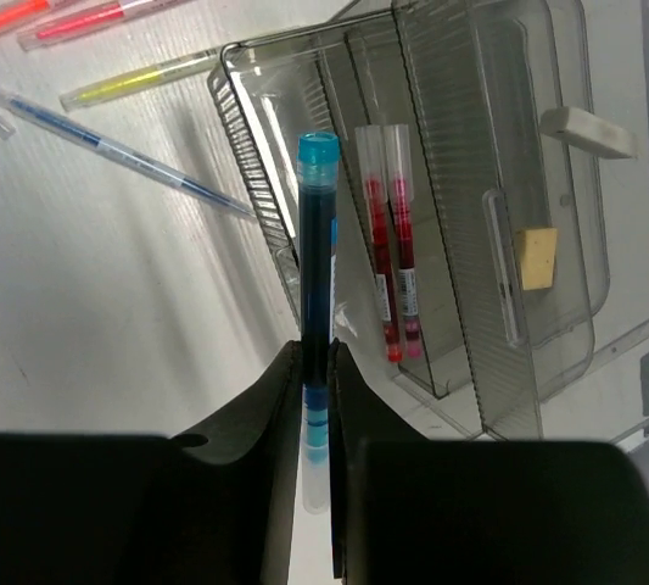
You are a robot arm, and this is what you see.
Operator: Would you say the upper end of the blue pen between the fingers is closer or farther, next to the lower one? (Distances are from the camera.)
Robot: closer
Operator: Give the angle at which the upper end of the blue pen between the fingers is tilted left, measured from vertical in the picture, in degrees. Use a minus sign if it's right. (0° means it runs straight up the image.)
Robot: -1
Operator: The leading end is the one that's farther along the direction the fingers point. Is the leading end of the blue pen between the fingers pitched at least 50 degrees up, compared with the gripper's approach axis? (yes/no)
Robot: yes
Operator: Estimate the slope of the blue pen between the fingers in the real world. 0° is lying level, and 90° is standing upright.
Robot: 16 degrees
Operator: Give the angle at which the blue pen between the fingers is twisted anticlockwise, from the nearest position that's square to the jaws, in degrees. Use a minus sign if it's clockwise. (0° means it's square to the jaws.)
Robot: -2
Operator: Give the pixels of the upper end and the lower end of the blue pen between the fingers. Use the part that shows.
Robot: (319, 133) and (314, 463)
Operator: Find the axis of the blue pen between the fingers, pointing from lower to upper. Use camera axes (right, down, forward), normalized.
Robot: x=0.02, y=-0.86, z=-0.50
